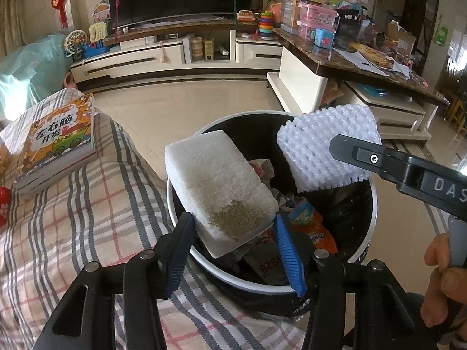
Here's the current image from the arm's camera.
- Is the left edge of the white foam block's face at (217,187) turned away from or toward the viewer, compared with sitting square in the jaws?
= toward
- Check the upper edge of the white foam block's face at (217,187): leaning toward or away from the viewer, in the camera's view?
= away
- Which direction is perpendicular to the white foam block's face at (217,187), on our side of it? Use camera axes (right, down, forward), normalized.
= (0.17, -0.55, -0.82)
